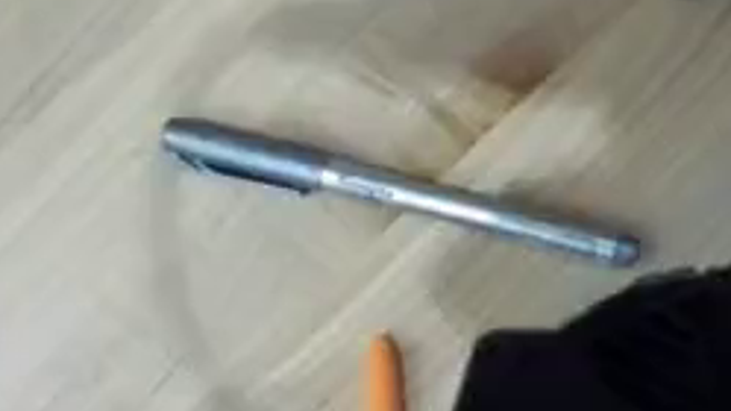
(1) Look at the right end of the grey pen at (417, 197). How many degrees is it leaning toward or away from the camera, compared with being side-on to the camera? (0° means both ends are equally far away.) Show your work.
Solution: Ends: right (640, 253); left (162, 132)
Axis, left to right (right, down, forward): (0.96, 0.26, -0.12)
Result: 5 deg toward the camera.
